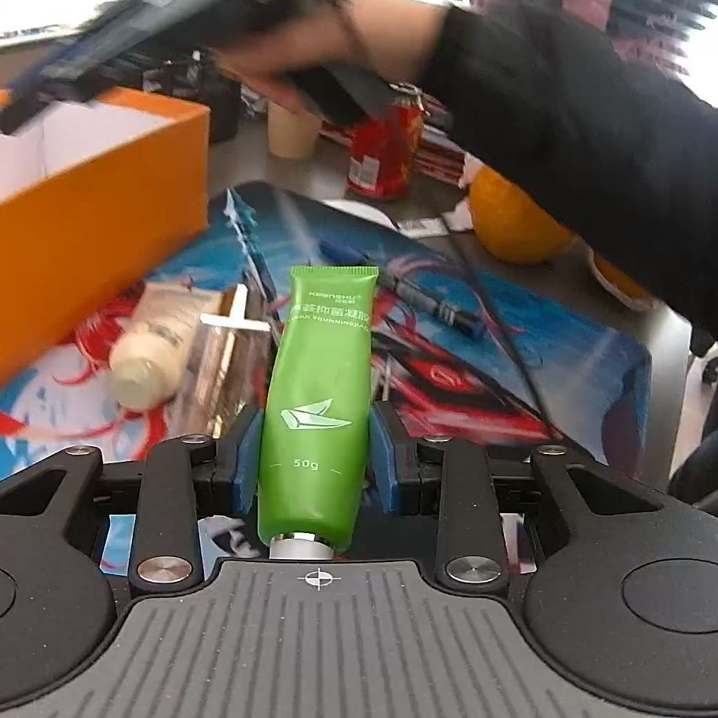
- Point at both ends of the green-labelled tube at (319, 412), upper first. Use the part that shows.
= (335, 262) and (303, 561)
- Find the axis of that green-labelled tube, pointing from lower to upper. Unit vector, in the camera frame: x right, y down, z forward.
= (0.04, -0.76, 0.64)
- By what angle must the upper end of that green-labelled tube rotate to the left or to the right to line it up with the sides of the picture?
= turn it 6° left
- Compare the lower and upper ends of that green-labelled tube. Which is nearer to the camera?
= lower
